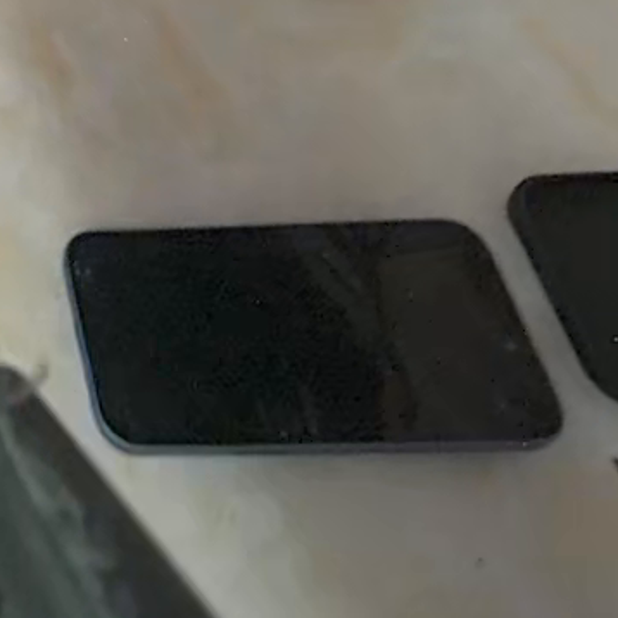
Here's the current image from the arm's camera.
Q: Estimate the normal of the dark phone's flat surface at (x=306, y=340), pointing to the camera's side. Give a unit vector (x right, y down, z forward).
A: x=0.26, y=-0.42, z=-0.87
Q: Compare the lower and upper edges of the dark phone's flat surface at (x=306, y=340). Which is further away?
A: upper
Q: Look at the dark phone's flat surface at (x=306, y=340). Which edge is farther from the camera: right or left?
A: right
